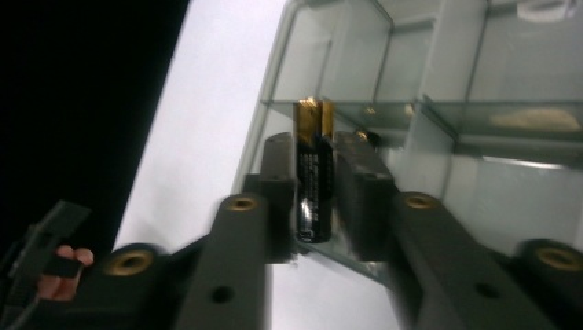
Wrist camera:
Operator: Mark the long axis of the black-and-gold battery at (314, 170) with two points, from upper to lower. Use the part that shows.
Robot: (313, 98) and (314, 242)
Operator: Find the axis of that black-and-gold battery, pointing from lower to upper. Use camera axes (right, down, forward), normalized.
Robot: (-0.03, -0.98, -0.18)
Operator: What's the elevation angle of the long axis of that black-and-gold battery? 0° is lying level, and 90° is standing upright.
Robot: 21 deg
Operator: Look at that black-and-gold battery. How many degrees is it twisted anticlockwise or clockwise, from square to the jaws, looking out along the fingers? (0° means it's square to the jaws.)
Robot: anticlockwise by 2 deg
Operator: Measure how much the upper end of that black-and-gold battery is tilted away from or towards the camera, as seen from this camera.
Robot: towards the camera by 12 deg
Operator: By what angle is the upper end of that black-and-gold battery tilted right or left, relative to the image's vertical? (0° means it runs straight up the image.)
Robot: left by 1 deg
